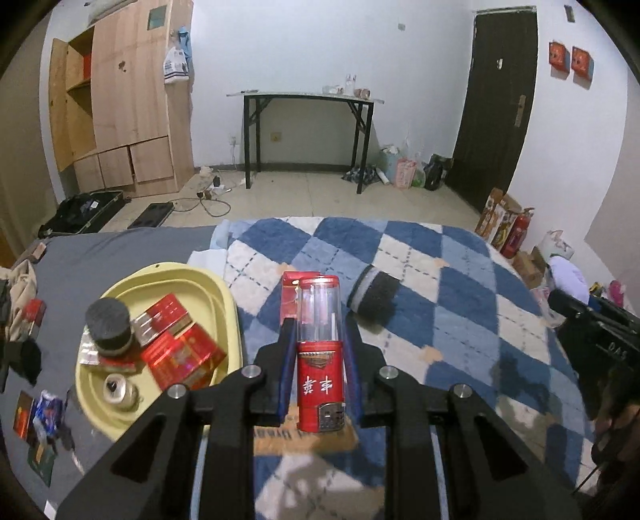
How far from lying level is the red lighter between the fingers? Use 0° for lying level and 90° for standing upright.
20 deg
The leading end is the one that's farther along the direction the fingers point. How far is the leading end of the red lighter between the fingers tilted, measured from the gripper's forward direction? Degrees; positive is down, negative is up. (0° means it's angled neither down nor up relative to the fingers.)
-50
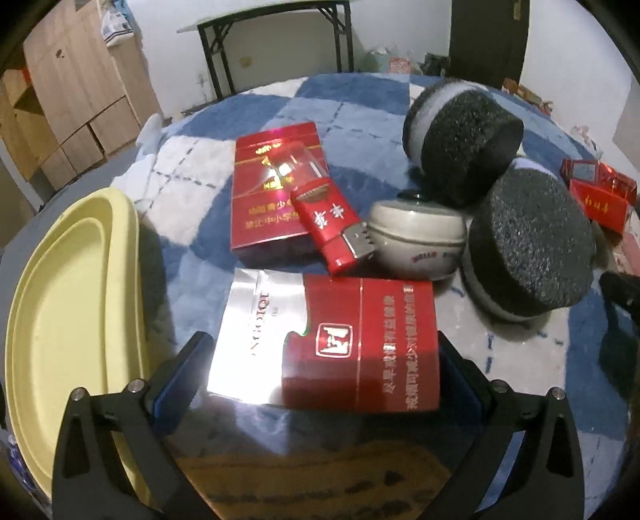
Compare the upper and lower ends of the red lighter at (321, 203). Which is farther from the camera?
upper
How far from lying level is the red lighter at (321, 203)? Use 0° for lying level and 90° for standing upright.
2 deg
